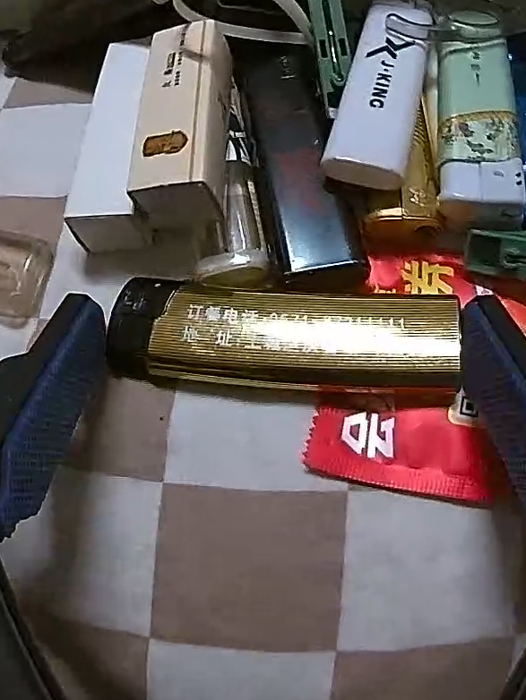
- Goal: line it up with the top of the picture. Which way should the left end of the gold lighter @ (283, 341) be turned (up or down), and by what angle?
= turn it down by 3°
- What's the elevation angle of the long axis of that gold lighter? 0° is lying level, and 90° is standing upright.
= 1°
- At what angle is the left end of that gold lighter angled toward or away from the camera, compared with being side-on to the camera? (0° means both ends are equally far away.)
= away from the camera by 6°
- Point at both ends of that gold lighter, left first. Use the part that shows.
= (108, 324) and (460, 345)
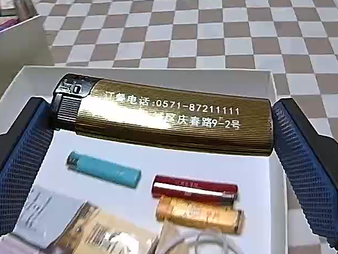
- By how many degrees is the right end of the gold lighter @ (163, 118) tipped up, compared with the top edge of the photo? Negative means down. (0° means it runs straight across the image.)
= -8
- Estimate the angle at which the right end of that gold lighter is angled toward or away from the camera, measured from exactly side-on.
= toward the camera by 1°
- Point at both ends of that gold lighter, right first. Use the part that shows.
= (274, 130) and (52, 99)
